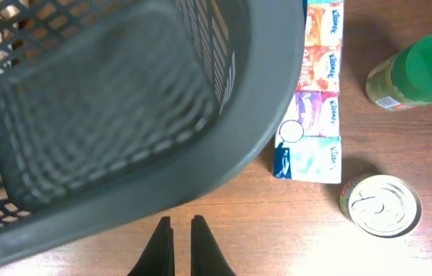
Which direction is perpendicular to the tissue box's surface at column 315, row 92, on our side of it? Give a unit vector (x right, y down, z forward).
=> x=-0.06, y=-0.07, z=-1.00
